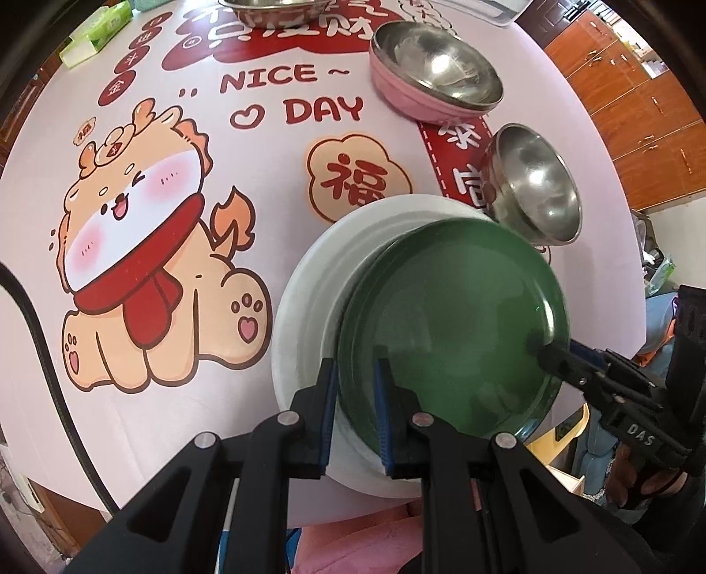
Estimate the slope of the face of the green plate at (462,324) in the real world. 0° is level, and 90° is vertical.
3°
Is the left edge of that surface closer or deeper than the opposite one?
closer
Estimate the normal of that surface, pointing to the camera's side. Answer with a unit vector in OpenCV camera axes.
[0.17, -0.08, -0.98]
